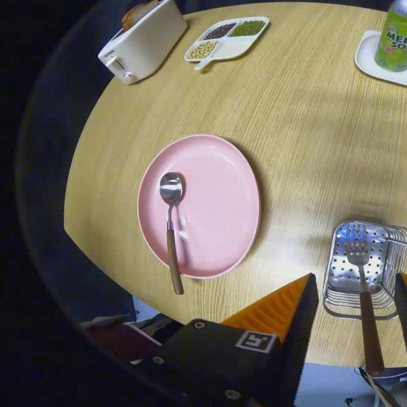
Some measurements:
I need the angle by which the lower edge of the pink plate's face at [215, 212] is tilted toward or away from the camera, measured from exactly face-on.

4° toward the camera

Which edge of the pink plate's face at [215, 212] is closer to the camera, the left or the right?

the right edge

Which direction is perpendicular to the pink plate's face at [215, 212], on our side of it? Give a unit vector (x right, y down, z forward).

x=-0.52, y=-0.10, z=-0.85

